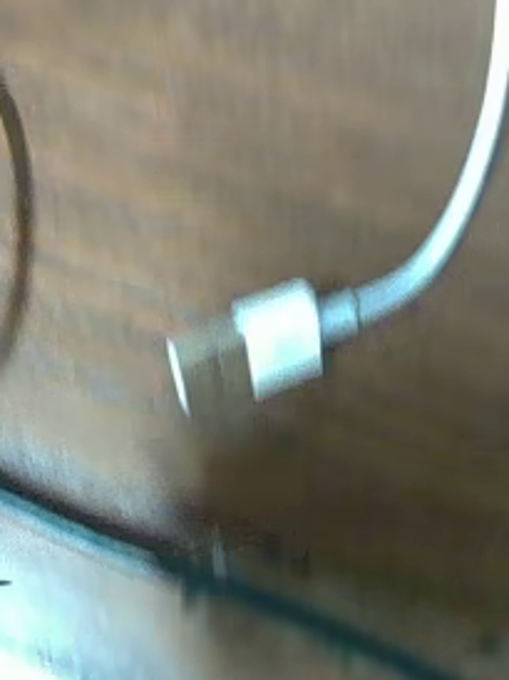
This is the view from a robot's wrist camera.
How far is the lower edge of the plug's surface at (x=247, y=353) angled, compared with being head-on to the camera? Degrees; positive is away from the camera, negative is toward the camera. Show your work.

Normal (right, down, forward): x=-0.03, y=-0.13, z=-0.99
Result: -7

